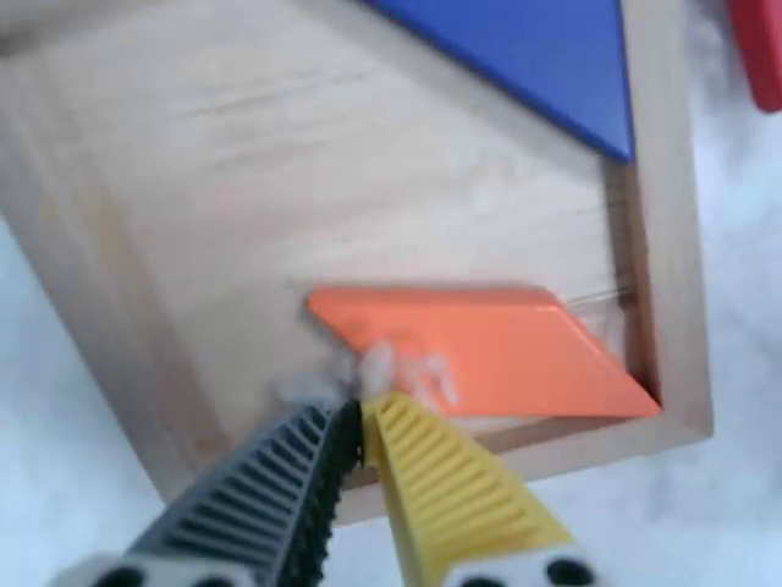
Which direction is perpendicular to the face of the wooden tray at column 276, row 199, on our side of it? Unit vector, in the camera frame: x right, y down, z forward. (0.00, 0.35, -0.94)
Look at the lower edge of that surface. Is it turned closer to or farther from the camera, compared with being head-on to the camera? farther
